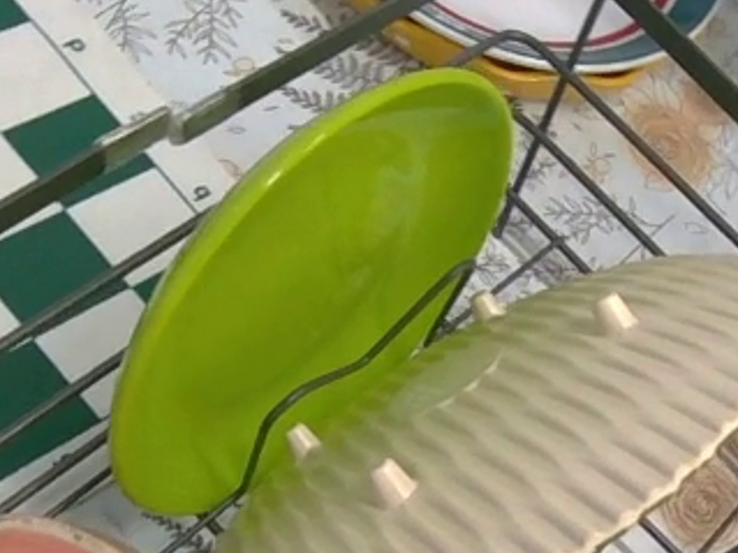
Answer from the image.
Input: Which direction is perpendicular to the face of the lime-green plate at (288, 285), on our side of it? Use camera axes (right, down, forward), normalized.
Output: x=0.71, y=0.58, z=-0.40
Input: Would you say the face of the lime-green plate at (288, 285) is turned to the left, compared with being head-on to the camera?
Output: No.
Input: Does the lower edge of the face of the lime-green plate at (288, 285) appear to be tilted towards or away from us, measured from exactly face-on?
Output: Away.
